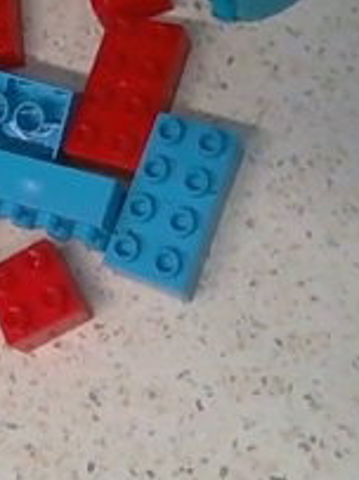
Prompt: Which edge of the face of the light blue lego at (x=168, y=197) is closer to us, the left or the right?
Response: the right edge

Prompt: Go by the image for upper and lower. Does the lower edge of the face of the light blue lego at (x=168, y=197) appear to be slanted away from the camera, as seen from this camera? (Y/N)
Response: N

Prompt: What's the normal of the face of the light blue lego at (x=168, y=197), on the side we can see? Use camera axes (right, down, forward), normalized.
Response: x=-0.15, y=-0.25, z=-0.96

